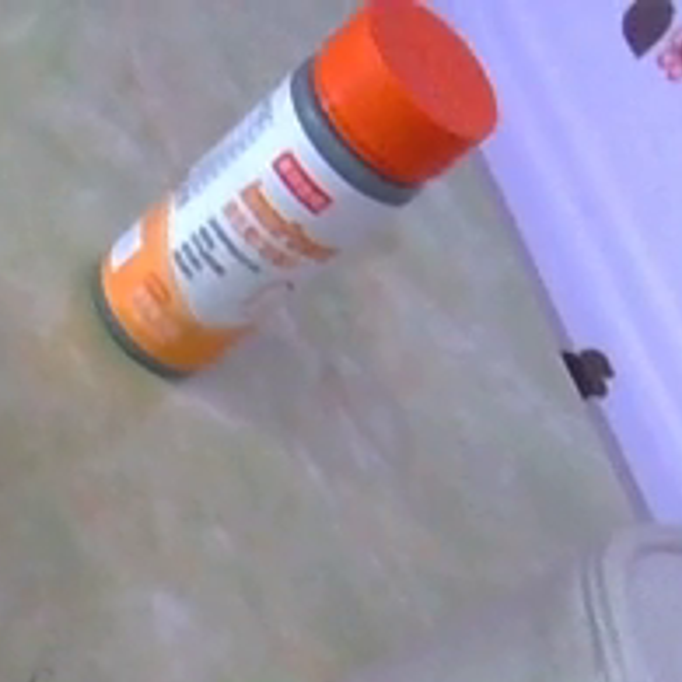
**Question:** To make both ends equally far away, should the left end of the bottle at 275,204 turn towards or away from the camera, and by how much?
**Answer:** turn it towards the camera by 24°

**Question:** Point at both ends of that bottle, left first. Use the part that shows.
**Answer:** 115,339 and 466,44

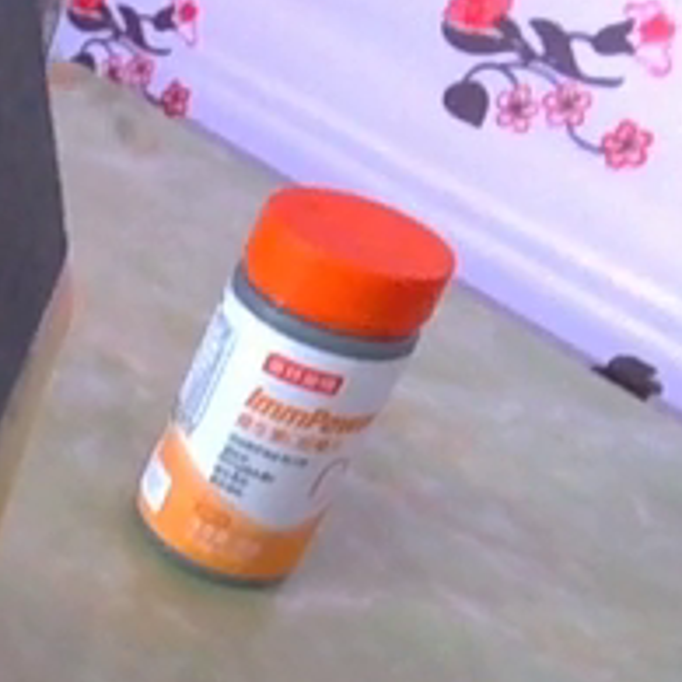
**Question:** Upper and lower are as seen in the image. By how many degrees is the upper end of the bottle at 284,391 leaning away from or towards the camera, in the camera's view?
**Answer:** towards the camera by 26°

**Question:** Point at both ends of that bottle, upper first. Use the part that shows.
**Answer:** 371,200 and 202,573

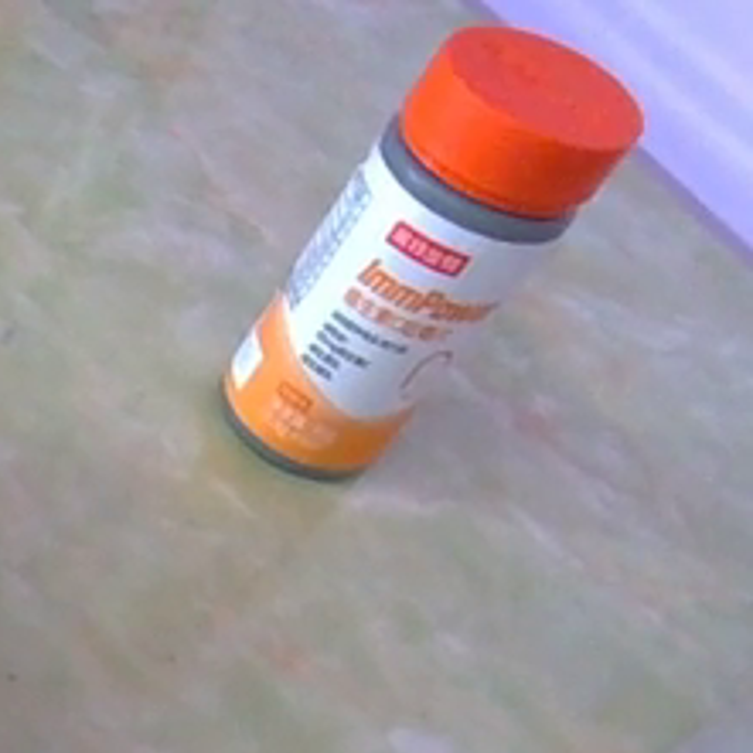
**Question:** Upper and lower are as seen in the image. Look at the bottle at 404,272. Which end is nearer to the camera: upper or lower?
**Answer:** the upper end

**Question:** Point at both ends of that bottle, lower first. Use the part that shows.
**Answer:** 275,463 and 561,44

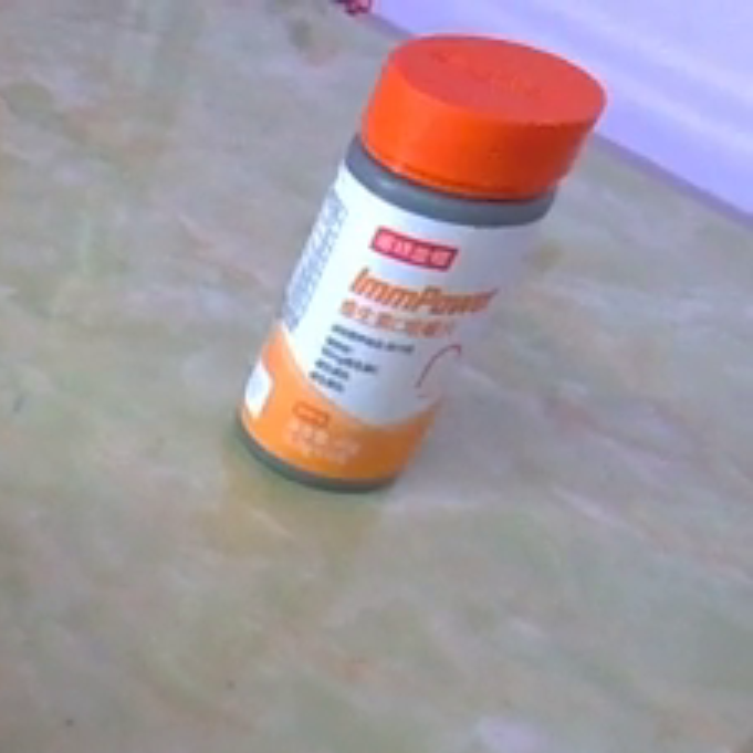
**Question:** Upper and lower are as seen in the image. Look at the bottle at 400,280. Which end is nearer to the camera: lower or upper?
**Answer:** the upper end

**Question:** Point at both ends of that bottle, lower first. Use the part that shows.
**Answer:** 304,482 and 513,44

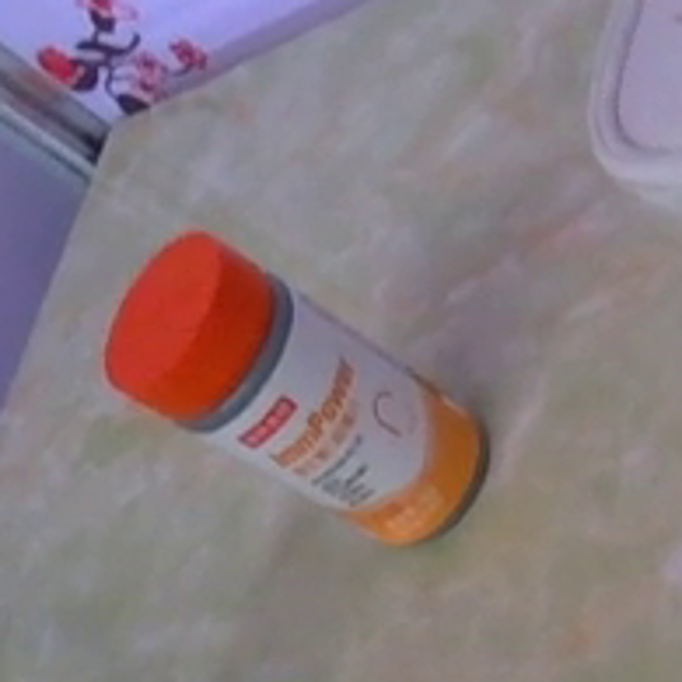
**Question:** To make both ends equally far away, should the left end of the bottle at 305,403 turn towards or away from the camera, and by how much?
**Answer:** turn it away from the camera by 27°

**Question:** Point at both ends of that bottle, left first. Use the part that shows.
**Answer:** 125,297 and 470,501

